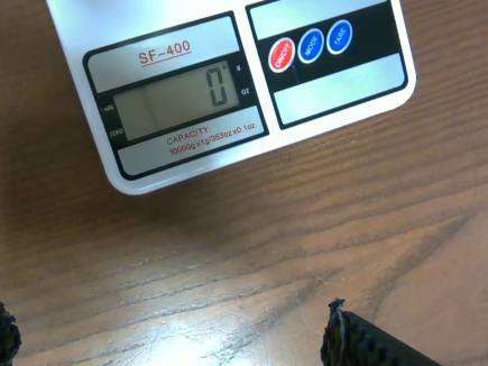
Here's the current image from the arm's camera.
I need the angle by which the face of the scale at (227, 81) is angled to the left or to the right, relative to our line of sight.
16° to the right
